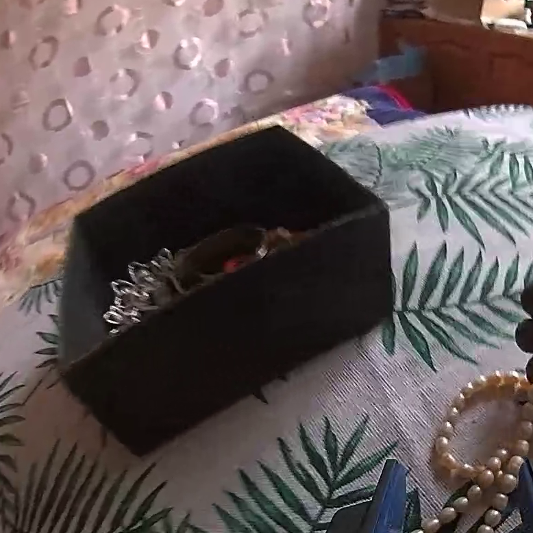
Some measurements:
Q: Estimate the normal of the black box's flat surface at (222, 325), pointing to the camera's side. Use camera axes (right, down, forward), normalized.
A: (0.34, 0.50, -0.80)
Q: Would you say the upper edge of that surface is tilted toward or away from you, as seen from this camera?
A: toward
